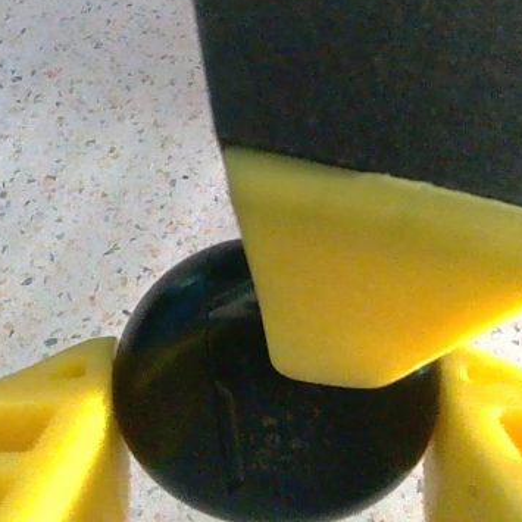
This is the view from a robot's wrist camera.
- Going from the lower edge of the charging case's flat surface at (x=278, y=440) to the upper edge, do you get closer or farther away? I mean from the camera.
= Closer
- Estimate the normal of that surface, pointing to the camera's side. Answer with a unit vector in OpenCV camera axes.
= x=-0.01, y=0.42, z=-0.91
